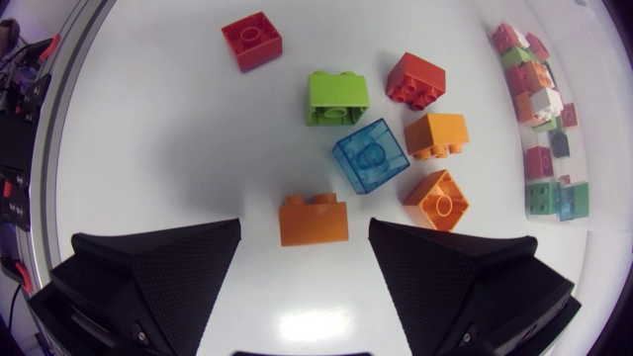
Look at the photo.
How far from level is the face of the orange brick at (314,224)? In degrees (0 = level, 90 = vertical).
2 degrees

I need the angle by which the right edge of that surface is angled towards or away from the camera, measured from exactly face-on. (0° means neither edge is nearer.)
4 degrees away

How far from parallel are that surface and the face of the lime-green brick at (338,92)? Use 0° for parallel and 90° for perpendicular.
2 degrees

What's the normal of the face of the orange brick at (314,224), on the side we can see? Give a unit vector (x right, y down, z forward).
[0.07, -0.10, -0.99]

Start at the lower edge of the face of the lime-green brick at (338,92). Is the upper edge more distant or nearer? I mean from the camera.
more distant

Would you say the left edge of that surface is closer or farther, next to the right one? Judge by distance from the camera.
closer

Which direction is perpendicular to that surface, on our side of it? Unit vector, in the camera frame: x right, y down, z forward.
[0.10, -0.09, -0.99]

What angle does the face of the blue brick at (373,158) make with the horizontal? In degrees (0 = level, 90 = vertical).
4 degrees

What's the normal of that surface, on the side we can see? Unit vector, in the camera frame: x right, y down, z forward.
[0.05, -0.09, -0.99]

